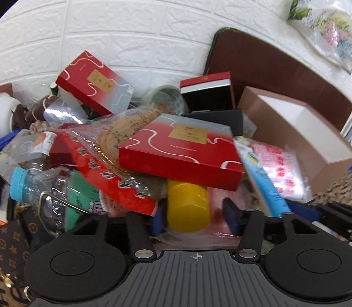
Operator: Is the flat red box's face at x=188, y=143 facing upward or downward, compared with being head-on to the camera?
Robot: upward
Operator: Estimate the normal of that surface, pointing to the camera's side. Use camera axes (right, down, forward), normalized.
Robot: x=0.12, y=-0.87, z=-0.47
